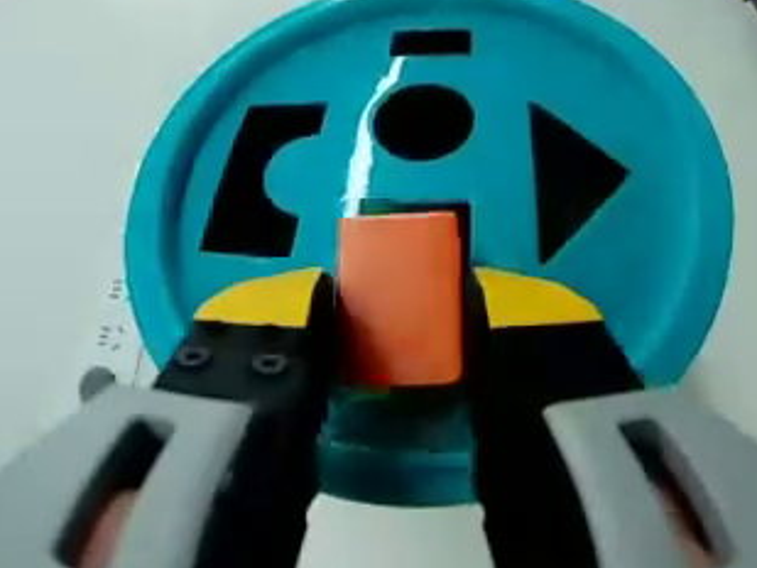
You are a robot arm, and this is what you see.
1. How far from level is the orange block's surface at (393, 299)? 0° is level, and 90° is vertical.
14 deg.
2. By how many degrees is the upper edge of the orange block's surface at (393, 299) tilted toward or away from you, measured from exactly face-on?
5 deg away.
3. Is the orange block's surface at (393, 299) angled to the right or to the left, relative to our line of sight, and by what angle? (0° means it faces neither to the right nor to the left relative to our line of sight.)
5 deg left.
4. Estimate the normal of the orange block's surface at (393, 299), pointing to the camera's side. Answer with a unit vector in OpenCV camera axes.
(-0.10, -0.12, -0.99)
